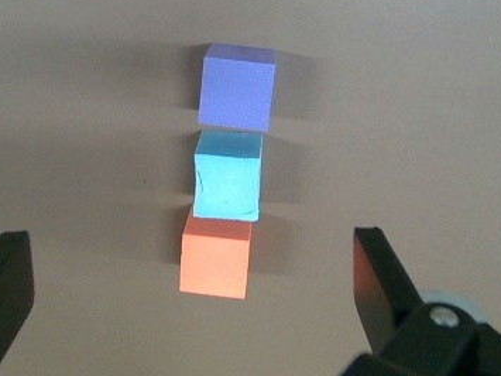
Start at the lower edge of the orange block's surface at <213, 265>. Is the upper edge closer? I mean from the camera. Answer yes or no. yes
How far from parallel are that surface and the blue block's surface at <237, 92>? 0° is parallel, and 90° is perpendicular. 2 degrees
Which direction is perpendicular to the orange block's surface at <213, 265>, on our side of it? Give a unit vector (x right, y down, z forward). (-0.03, 0.43, -0.90)
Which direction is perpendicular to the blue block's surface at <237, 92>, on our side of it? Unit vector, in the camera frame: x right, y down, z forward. (-0.07, 0.45, -0.89)
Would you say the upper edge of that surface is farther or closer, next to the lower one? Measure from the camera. closer
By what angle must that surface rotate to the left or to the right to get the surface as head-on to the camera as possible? turn it 6 degrees right
